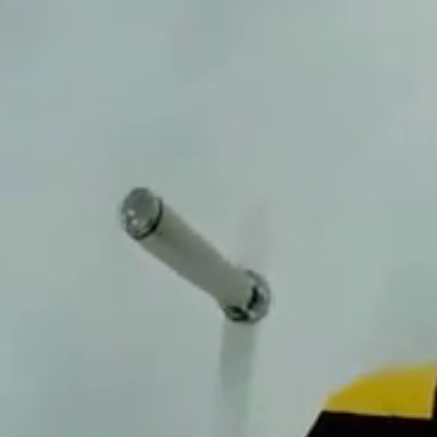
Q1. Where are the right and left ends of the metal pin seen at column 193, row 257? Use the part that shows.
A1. column 266, row 312 and column 125, row 198

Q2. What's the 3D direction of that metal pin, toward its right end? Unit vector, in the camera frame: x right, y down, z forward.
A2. [0.48, 0.45, 0.75]

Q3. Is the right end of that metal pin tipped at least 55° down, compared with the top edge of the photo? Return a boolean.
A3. False

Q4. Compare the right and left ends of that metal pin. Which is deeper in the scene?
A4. Right

